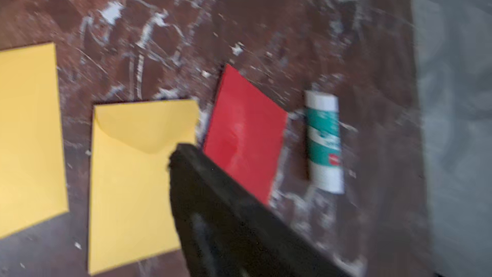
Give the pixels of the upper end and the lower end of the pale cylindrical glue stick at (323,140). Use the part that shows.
(320,92) and (327,191)
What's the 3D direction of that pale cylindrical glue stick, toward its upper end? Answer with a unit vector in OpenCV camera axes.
[0.08, -0.98, -0.21]
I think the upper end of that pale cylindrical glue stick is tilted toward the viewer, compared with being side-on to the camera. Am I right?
Yes.
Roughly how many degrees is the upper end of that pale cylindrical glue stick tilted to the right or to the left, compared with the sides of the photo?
4 deg to the left.
